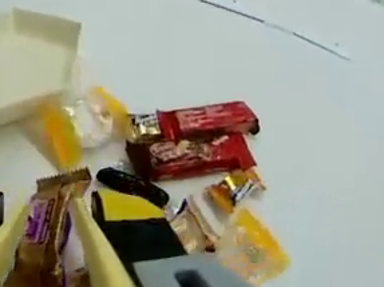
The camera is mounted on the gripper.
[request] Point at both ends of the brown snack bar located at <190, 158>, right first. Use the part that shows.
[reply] <254, 150> and <126, 162>
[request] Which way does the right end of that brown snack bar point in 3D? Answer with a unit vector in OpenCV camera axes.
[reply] x=0.93, y=-0.05, z=0.36
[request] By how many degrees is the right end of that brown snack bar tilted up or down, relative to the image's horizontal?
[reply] Up by 5°.
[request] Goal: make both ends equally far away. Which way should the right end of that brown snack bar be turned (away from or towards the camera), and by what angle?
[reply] Turn it towards the camera by 22°.
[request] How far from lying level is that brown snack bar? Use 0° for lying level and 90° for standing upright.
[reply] 2°.
